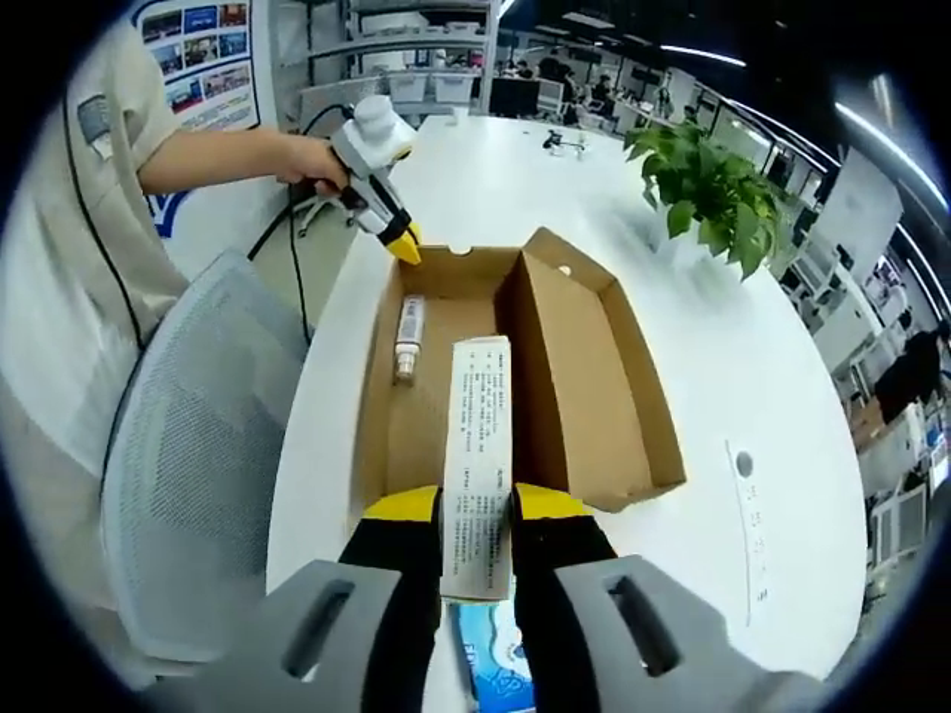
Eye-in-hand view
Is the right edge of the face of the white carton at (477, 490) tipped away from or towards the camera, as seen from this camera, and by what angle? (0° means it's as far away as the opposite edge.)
4° towards

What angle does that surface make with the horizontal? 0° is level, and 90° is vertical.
9°

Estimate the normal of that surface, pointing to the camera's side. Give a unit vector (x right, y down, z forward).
[-0.08, -0.52, -0.85]

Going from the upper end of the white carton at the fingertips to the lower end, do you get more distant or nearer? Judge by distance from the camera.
nearer

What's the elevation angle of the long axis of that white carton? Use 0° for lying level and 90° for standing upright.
3°

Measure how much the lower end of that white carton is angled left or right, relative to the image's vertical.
1° left

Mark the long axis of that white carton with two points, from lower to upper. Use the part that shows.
(474, 599) and (479, 337)

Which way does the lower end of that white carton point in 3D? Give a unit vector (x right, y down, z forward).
[-0.02, 0.85, -0.53]

